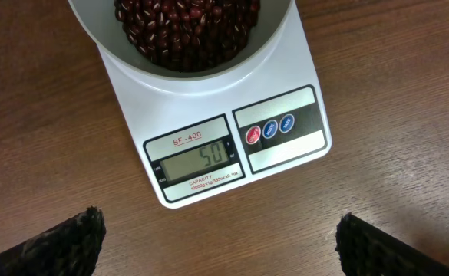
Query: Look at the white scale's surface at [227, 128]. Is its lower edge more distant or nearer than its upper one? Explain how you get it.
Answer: Normal (right, down, forward): [0.10, 0.18, -0.98]
Result: More distant.
